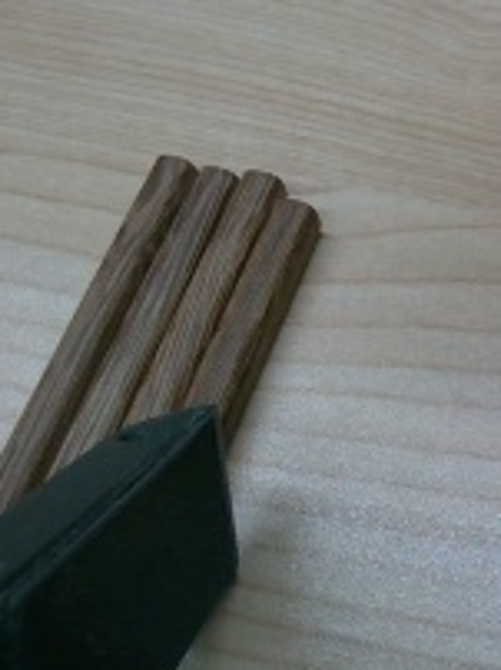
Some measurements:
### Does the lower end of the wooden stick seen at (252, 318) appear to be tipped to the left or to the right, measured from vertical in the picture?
Left.

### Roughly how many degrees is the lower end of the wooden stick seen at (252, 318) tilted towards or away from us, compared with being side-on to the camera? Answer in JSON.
{"direction": "towards", "degrees": 24}

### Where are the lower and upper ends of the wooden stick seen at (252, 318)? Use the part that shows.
(200, 433) and (304, 205)

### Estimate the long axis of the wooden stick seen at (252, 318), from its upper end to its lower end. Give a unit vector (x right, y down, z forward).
x=-0.37, y=0.85, z=-0.37

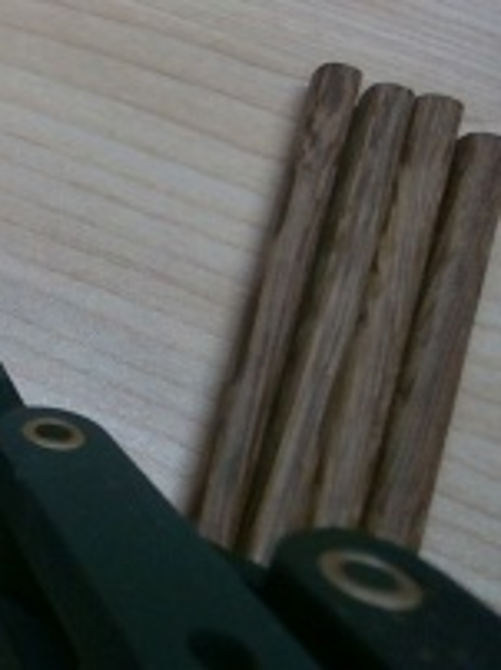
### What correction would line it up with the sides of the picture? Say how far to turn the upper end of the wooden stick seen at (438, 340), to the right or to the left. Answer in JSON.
{"turn": "left", "degrees": 14}

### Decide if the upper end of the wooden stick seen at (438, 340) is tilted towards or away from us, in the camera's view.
Away.

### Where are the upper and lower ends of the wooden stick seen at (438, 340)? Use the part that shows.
(489, 134) and (391, 539)

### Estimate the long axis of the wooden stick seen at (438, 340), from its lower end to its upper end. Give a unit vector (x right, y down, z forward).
x=0.26, y=-0.87, z=0.42

